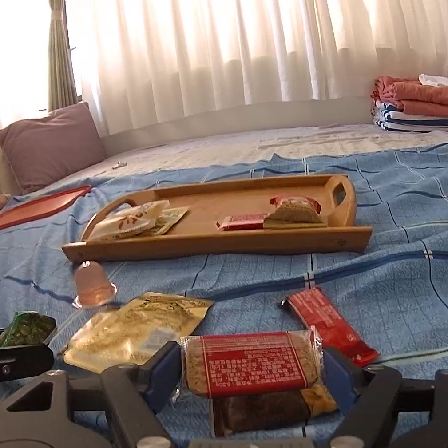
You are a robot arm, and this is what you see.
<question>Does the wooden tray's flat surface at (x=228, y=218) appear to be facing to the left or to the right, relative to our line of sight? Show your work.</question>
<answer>Normal (right, down, forward): [-0.13, -0.95, -0.29]
Result: To the left</answer>
